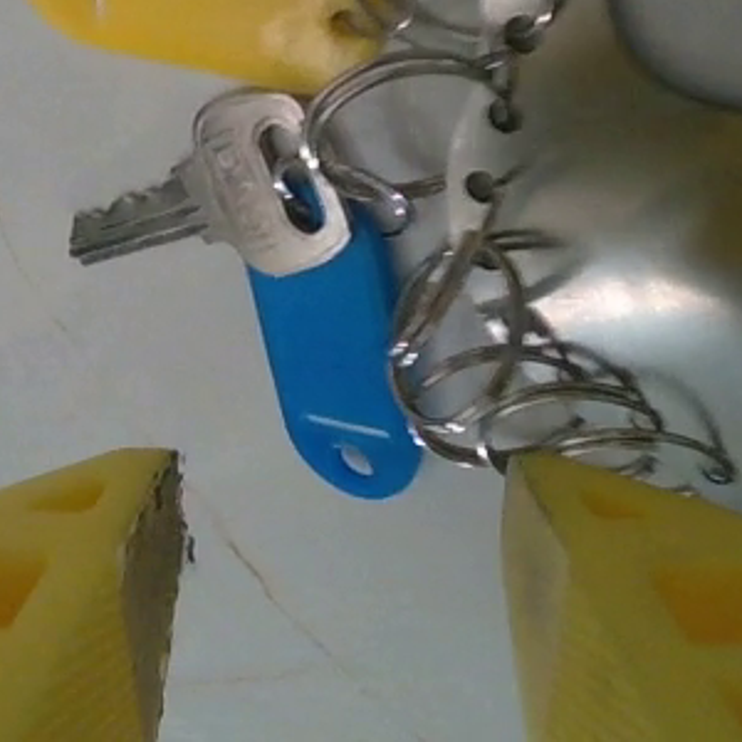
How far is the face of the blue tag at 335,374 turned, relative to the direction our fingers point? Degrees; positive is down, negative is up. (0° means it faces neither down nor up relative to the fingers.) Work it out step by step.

Normal (right, down, forward): (-0.37, 0.58, -0.72)
Fingers: (-0.03, -0.64, 0.77)
Result: 0

